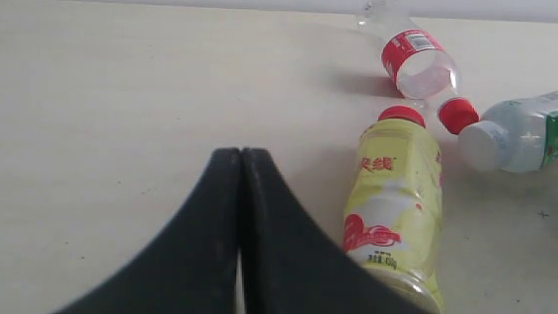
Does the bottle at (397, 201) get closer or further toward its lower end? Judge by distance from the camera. closer
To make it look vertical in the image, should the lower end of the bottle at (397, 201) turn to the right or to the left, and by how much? turn it right by 2°
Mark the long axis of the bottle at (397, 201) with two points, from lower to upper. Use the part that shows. (393, 307) and (400, 106)
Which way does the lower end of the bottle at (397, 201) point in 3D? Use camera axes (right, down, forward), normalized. (-0.23, 0.62, -0.75)
